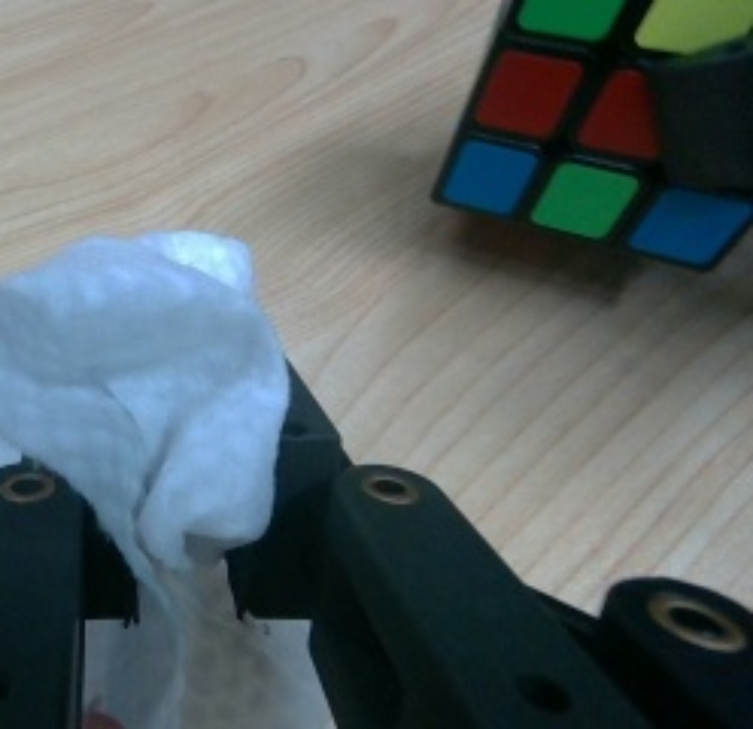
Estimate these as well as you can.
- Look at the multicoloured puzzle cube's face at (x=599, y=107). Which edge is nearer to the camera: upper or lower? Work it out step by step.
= Normal (right, down, forward): (-0.22, 0.66, -0.71)
Result: Upper.
